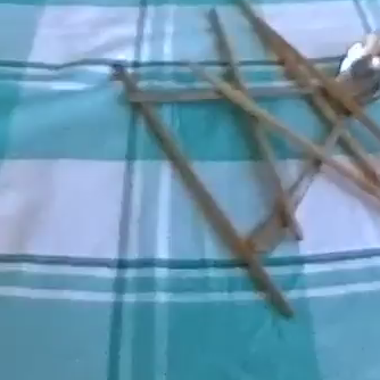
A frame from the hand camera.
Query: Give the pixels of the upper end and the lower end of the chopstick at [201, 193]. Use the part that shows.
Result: [116, 65] and [289, 316]
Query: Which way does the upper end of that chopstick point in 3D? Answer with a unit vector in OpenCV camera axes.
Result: x=-0.44, y=-0.69, z=0.58
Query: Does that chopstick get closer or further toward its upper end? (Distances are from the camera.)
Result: further
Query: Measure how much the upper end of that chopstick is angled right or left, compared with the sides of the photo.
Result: 35 deg left
